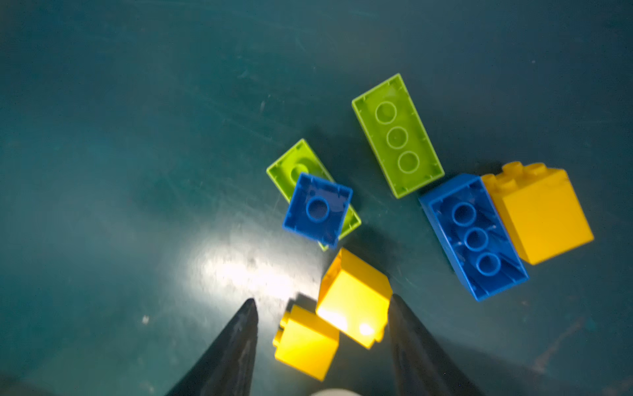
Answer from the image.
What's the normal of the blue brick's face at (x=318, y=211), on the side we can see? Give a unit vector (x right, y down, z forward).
x=-0.03, y=0.03, z=-1.00

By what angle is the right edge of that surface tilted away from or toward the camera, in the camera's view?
1° toward

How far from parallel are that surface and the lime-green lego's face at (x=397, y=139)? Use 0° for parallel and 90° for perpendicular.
15°

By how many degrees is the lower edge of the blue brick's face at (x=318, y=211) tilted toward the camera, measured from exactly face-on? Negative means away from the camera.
-5

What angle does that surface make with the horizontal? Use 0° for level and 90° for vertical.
9°

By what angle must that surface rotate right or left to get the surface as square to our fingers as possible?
Turn it 2° right

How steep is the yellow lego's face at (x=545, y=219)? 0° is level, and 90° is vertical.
1°

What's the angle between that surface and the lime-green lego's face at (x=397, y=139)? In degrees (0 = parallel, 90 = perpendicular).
7°

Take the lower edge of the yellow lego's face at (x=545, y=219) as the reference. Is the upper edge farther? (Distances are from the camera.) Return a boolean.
False

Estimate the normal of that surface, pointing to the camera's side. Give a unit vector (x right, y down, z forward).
x=-0.10, y=0.16, z=-0.98

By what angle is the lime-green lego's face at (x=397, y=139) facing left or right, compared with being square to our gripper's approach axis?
12° left

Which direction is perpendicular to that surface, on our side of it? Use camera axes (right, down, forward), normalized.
x=-0.20, y=0.23, z=-0.95

